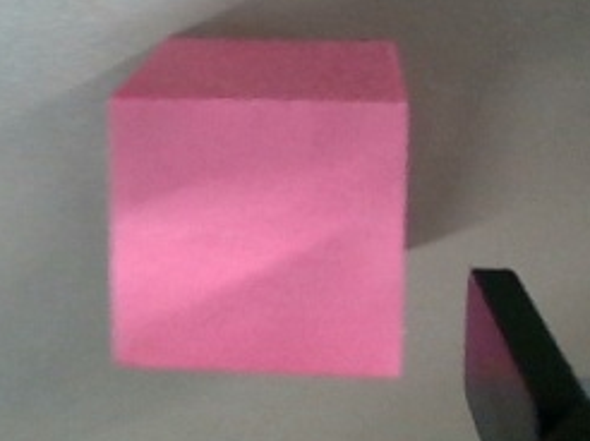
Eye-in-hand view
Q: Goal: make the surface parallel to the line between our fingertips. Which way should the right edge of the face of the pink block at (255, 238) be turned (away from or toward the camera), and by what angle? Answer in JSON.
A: {"turn": "away", "degrees": 6}
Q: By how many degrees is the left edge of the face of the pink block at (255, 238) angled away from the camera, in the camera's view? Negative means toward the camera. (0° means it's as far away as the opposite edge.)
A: 6
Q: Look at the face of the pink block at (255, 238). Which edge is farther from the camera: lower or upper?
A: lower
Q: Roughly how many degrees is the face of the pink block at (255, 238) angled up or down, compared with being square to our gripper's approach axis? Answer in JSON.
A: {"direction": "none", "degrees": 0}
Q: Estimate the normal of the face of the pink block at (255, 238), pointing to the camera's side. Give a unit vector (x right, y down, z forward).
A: (-0.06, 0.35, -0.93)
